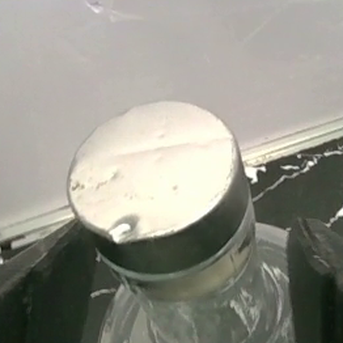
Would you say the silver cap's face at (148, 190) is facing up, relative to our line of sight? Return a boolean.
true

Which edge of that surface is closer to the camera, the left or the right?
right

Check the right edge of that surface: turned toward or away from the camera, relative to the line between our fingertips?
toward

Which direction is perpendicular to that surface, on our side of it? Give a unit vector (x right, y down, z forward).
x=-0.23, y=-0.61, z=-0.76

